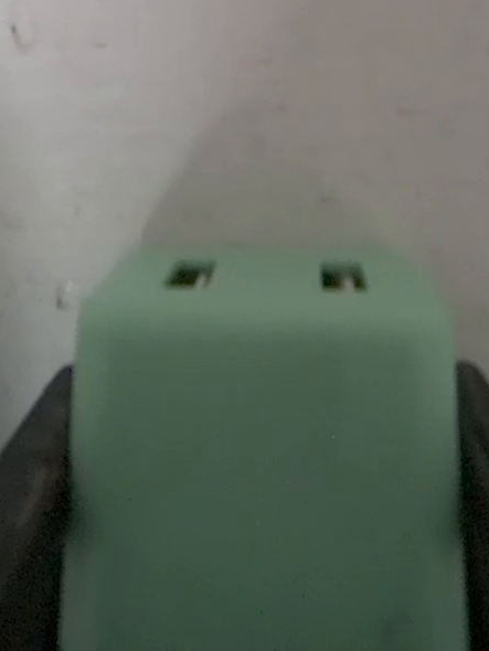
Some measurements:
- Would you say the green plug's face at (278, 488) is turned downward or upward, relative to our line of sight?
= Down.
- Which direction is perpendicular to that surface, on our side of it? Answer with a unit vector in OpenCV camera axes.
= x=-0.03, y=0.27, z=-0.96
